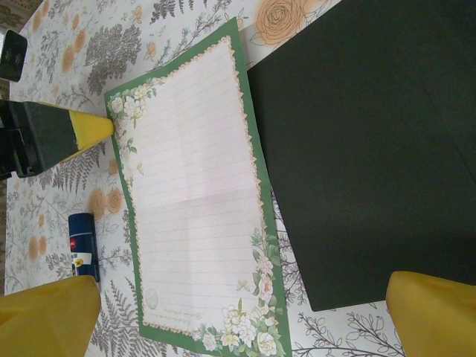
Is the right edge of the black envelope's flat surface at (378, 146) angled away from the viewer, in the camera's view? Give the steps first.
Normal (right, down, forward): [-0.61, -0.06, -0.79]
Result: No
